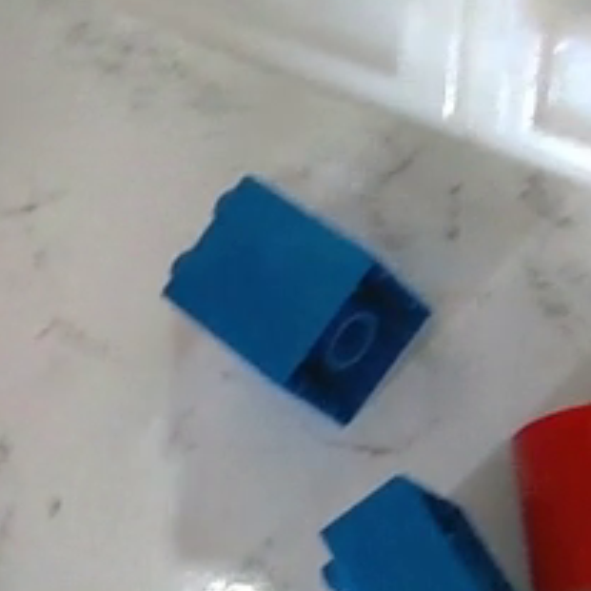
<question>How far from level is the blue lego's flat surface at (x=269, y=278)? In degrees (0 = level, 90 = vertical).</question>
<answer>1 degree</answer>
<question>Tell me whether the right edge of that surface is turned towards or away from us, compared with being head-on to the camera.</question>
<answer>Towards</answer>
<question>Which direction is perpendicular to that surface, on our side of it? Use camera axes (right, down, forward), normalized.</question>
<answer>x=-0.45, y=-0.35, z=-0.82</answer>
